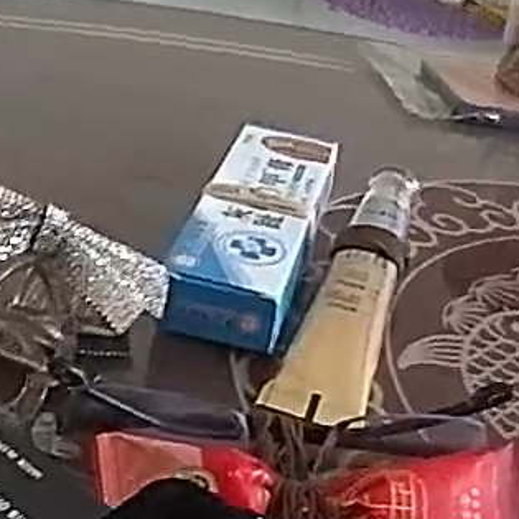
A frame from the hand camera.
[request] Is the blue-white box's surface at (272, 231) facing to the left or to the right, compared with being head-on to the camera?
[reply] Right
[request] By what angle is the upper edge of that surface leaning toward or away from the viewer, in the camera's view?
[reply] Away by 63°
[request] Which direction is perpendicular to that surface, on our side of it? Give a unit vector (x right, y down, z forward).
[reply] x=0.15, y=-0.86, z=-0.48
